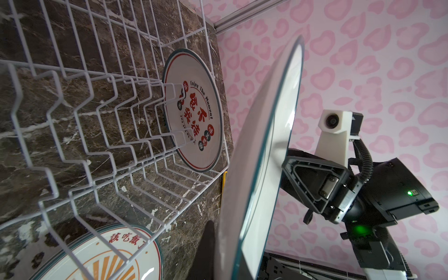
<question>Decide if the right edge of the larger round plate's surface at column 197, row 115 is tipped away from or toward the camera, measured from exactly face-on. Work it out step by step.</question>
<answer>Normal (right, down, forward): [-0.74, 0.27, -0.62]
Result: Toward the camera.</answer>
